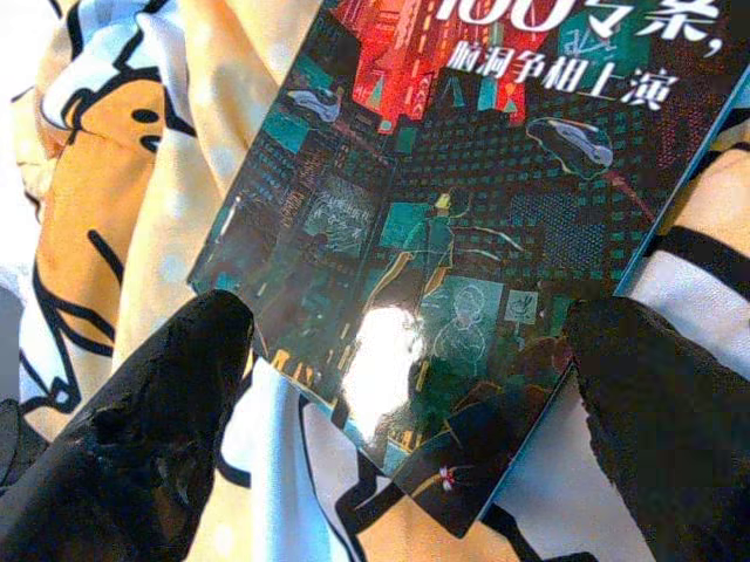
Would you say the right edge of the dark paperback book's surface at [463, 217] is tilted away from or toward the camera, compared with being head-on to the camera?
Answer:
toward
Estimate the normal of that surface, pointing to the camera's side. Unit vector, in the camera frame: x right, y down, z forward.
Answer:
x=-0.58, y=-0.18, z=-0.80
